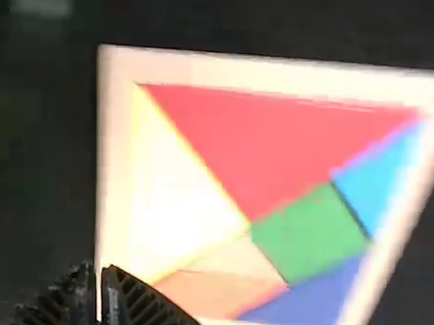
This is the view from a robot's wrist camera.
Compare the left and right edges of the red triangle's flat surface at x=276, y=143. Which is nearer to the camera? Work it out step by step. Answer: Normal (right, down, forward): [0.15, 0.42, -0.89]
Result: Left.
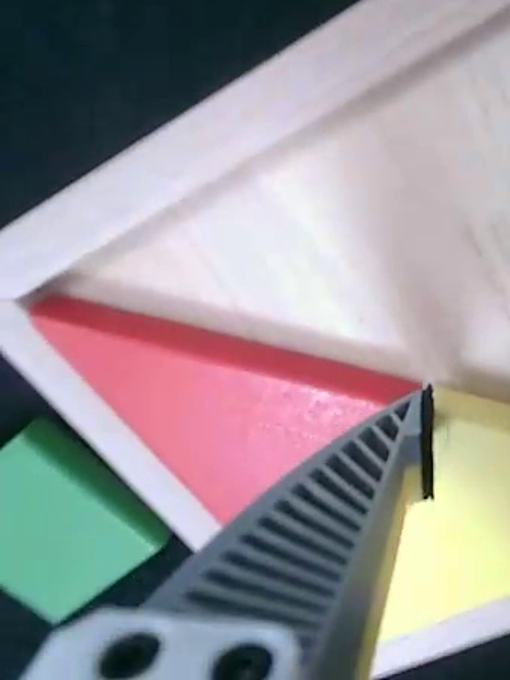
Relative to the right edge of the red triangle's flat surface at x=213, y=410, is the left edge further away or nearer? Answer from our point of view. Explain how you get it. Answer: Normal (right, down, forward): [-0.27, 0.45, -0.85]
Result: Further away.
